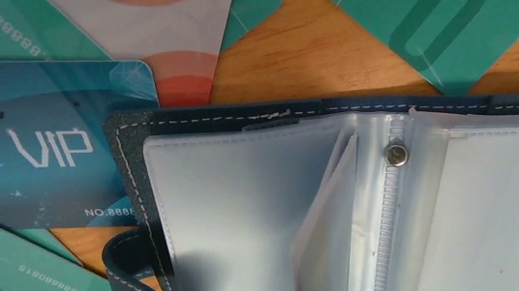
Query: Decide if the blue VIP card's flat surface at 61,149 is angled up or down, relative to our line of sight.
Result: Down
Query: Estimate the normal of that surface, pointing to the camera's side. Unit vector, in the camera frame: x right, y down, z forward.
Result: [-0.06, 0.47, -0.88]
